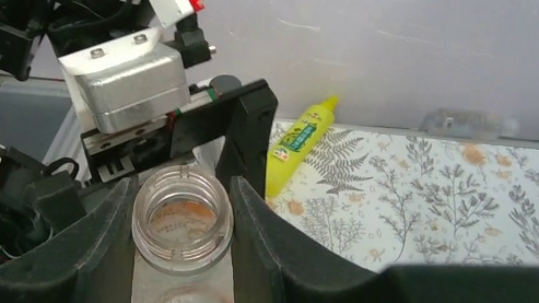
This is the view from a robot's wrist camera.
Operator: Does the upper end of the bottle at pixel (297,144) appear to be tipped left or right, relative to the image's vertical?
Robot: Right
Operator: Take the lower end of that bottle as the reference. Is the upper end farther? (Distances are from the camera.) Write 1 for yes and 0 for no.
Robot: 1
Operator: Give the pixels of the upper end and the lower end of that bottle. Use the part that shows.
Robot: (333,95) and (262,192)
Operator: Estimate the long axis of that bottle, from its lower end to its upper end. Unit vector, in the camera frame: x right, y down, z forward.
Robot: x=0.48, y=-0.62, z=0.62
